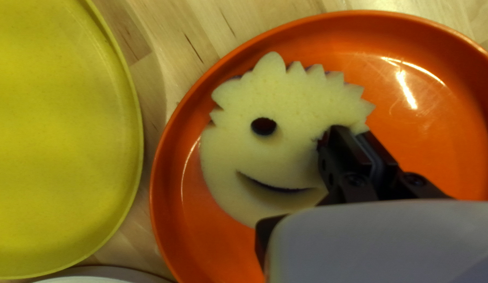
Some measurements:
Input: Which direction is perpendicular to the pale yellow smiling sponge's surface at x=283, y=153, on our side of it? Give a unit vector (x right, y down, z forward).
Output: (-0.10, 0.37, -0.92)
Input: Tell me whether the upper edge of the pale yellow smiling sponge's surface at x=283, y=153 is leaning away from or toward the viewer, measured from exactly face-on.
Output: toward the viewer
